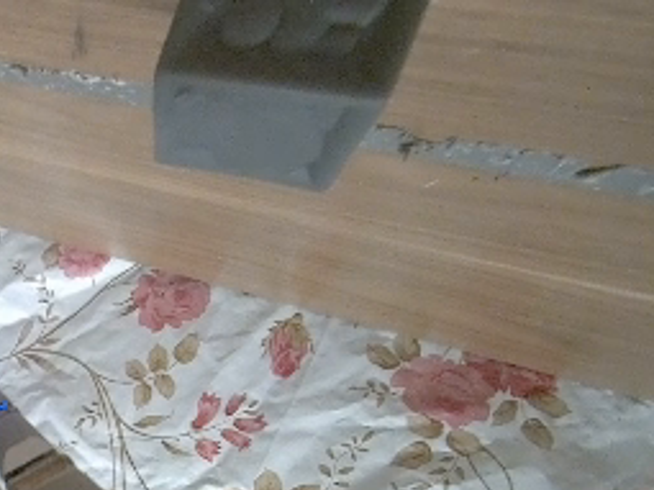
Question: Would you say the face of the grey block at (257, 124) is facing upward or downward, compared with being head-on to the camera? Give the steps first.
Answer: Normal (right, down, forward): x=-0.24, y=0.91, z=-0.33
Result: Down.

